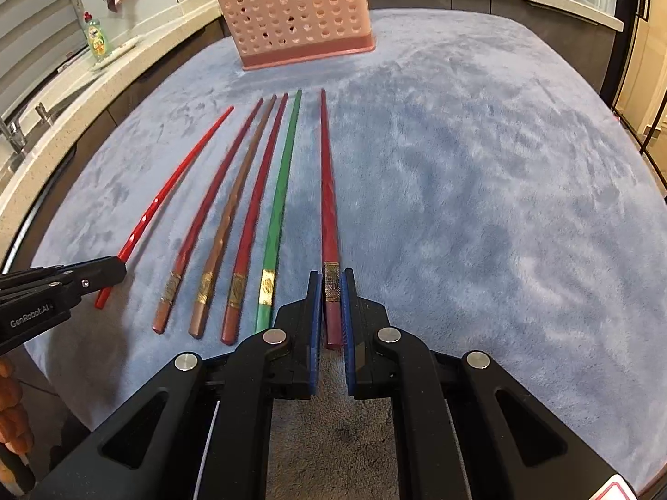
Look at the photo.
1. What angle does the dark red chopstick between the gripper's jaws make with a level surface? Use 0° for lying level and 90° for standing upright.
5 deg
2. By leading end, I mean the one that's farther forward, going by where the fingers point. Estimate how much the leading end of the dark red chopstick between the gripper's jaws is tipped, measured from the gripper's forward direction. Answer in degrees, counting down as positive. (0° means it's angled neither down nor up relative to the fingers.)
-32
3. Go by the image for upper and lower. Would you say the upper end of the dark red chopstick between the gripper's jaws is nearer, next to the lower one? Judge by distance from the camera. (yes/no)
No
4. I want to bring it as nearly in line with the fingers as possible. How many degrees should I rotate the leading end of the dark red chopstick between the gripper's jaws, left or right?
Turn it right by 3 deg
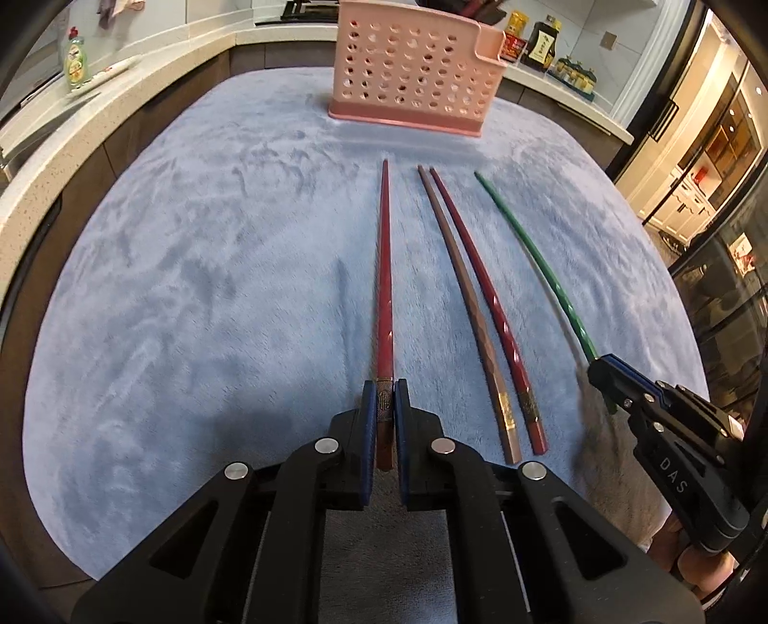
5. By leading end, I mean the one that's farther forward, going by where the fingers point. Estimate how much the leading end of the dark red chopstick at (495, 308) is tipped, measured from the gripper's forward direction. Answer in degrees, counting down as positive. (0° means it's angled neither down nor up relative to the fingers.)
-47
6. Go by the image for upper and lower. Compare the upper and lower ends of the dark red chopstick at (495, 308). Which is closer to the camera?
The lower end
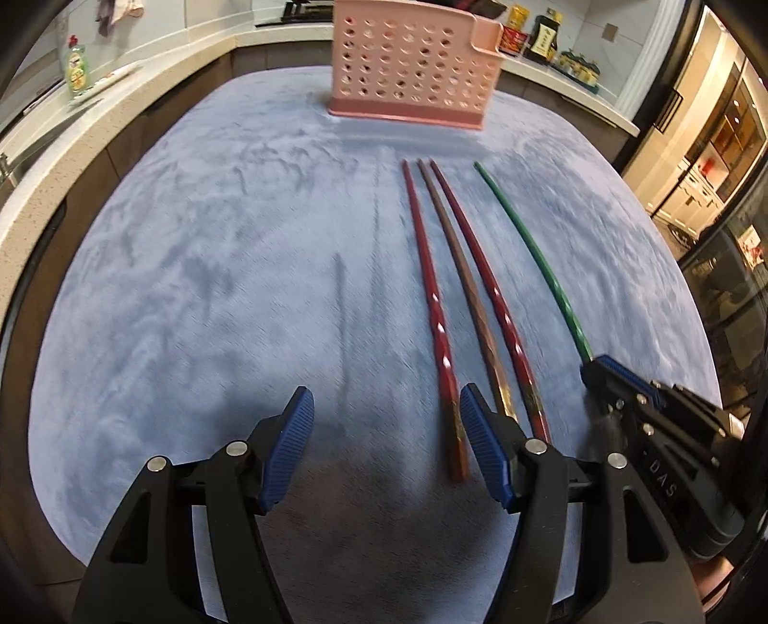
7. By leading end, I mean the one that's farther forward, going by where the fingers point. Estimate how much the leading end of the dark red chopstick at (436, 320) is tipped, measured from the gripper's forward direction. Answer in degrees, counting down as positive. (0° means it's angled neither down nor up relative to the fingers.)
-46
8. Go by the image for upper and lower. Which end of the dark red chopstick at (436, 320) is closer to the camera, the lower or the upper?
The lower end
